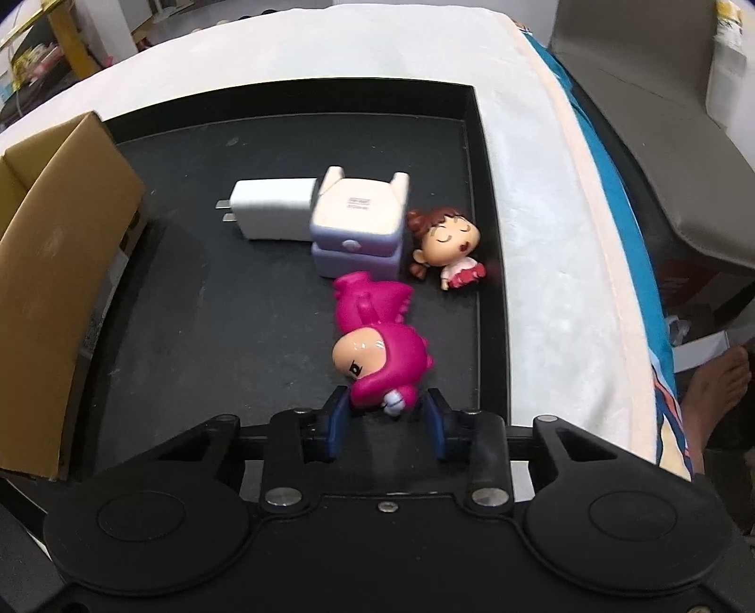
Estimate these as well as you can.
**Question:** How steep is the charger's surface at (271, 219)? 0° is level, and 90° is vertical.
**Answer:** 84°

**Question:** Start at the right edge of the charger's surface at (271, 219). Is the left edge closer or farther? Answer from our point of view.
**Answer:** Farther

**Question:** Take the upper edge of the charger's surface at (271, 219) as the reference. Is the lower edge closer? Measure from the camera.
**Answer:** No

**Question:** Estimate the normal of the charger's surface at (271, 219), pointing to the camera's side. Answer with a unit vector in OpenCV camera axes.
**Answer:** [-0.10, 0.87, -0.49]

